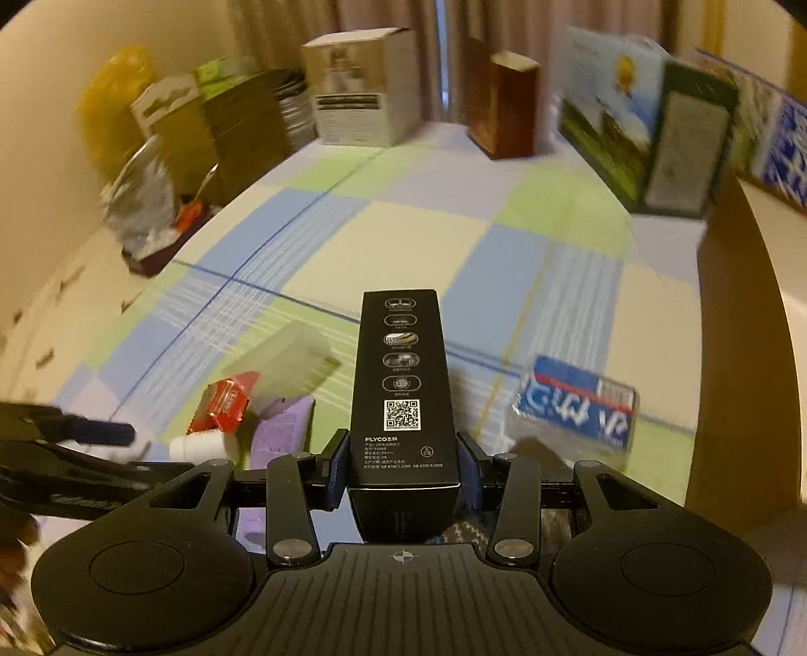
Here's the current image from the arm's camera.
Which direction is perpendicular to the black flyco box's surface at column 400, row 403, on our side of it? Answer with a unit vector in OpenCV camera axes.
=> x=-0.04, y=-0.76, z=-0.65
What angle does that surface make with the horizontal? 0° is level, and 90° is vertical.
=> 10°
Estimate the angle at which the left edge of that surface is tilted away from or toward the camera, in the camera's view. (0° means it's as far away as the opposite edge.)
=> away from the camera by 3°
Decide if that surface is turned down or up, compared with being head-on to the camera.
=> up
